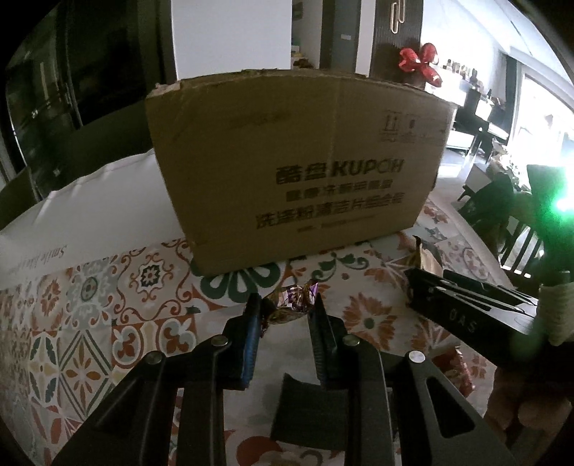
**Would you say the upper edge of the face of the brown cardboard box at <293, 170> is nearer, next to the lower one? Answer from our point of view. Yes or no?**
Yes

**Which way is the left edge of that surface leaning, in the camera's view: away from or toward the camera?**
Toward the camera

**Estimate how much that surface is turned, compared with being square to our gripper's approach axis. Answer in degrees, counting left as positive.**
-19

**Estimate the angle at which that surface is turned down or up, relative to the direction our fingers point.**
33° down

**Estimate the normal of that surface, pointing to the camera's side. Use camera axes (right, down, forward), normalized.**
(0.29, 0.69, -0.67)

